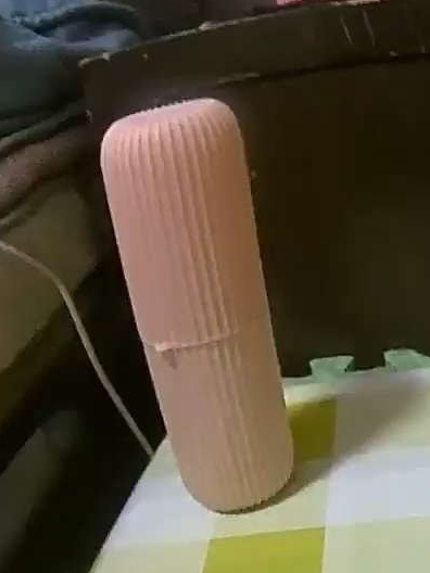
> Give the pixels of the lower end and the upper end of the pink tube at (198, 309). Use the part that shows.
(248, 511) and (159, 107)
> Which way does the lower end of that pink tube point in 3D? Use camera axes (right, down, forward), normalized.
[0.21, 0.92, 0.33]
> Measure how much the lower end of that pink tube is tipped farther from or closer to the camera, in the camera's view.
Farther by 22 deg
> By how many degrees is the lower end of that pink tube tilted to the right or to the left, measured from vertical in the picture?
Right by 12 deg
